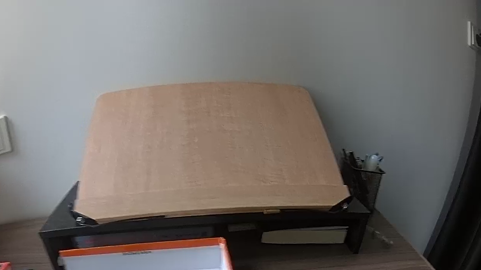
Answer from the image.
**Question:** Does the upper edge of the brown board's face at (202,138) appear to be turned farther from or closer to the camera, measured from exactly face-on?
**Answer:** Farther

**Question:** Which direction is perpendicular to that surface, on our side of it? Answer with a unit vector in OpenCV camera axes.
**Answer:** (0.11, -0.67, -0.73)

